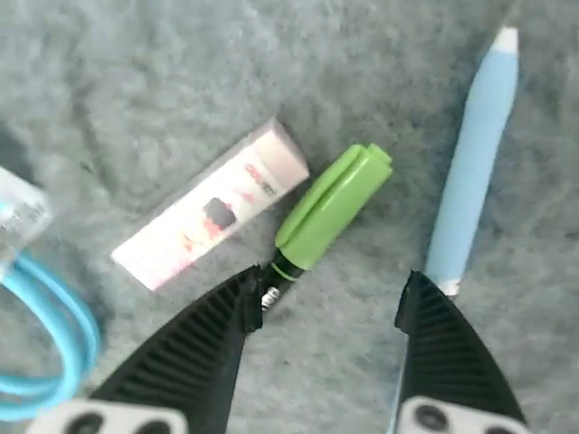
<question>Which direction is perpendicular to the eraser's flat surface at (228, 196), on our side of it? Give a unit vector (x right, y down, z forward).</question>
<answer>[-0.06, 0.34, -0.94]</answer>
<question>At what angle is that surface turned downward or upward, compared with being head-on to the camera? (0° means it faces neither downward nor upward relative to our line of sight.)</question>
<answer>down by 17°</answer>
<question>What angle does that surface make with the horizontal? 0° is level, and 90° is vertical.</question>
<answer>2°</answer>
